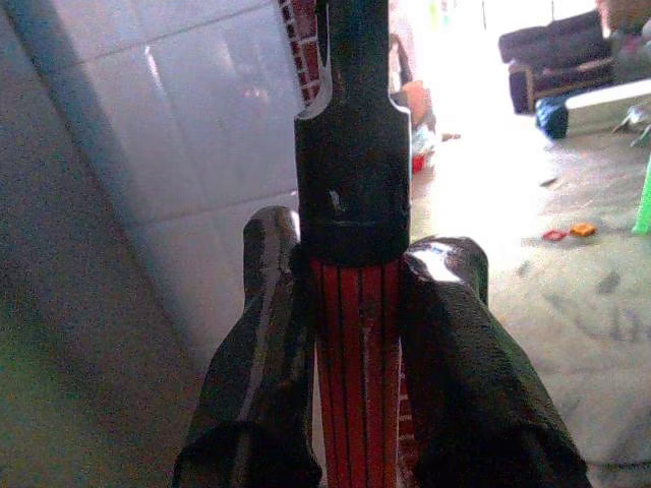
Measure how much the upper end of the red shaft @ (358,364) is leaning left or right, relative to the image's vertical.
3° left.
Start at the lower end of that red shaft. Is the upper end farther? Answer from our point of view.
No.
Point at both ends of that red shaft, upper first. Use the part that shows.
(352,258) and (364,487)
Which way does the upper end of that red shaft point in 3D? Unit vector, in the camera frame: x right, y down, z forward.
x=-0.07, y=-0.92, z=-0.38
